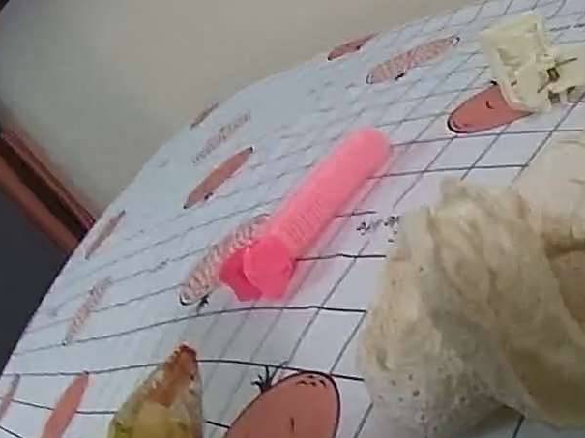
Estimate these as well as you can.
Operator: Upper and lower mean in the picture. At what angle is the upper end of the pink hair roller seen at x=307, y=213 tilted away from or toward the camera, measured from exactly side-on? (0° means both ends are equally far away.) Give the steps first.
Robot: Ends: upper x=384, y=133; lower x=239, y=299
Axis, lower to upper (right, down, forward): x=0.57, y=-0.68, z=0.45
Result: 29 degrees away
